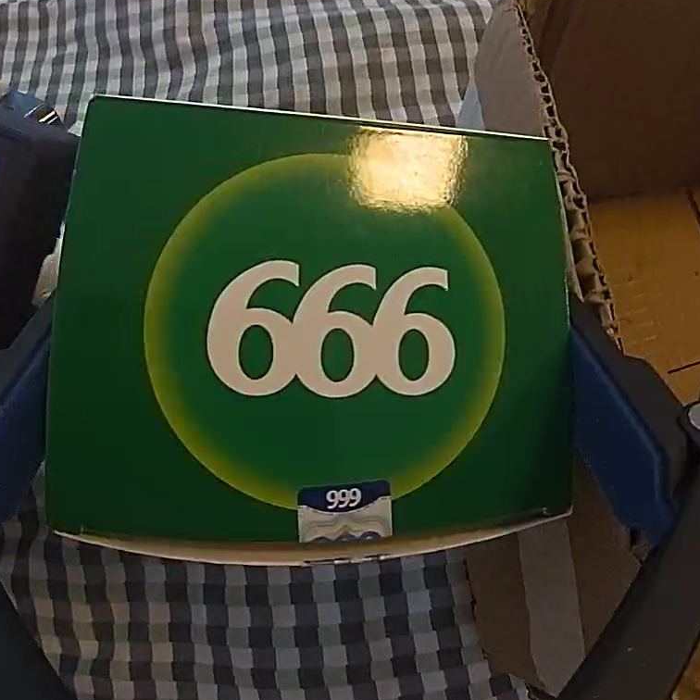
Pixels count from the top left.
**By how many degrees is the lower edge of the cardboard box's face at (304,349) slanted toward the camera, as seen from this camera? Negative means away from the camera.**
0

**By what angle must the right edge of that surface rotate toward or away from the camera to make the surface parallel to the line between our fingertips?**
turn it 9° toward the camera

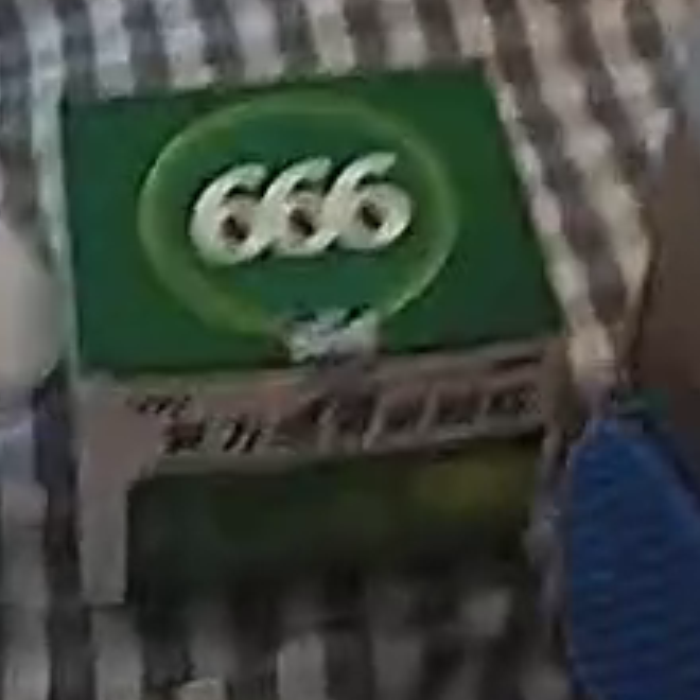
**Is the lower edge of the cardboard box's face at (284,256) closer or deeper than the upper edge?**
closer

